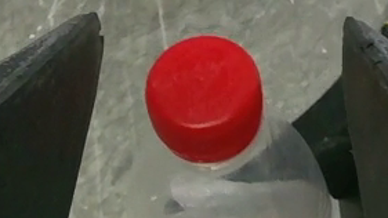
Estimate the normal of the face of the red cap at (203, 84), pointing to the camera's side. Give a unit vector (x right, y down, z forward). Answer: [-0.13, -0.33, -0.94]
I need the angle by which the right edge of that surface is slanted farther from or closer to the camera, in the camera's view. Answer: Closer by 7°.
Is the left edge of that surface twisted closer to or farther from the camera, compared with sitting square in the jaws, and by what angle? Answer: Farther by 4°.
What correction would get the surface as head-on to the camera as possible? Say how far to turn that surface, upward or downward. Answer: Turn it down by 22°.
